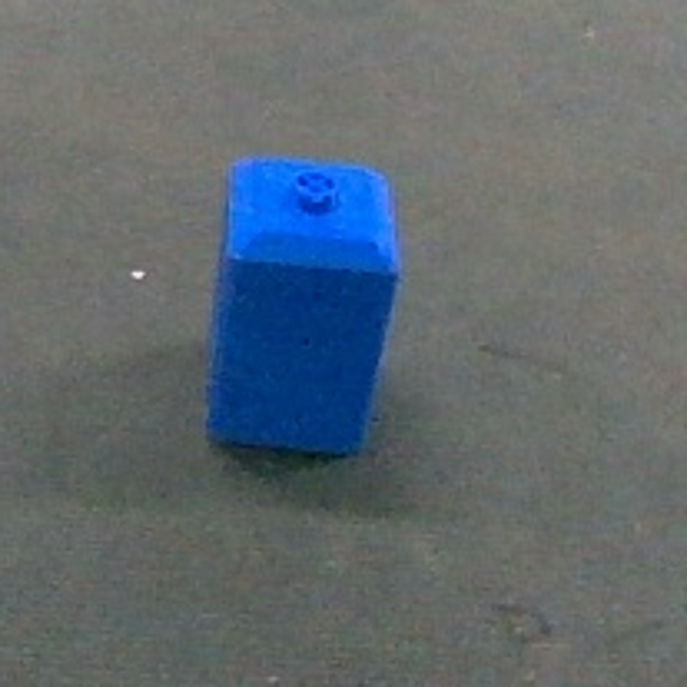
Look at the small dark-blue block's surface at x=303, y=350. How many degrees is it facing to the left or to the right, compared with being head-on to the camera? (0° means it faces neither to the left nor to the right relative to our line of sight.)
3° right.
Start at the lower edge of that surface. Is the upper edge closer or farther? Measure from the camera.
Closer.
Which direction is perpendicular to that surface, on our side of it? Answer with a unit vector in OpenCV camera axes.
x=0.06, y=0.66, z=-0.75
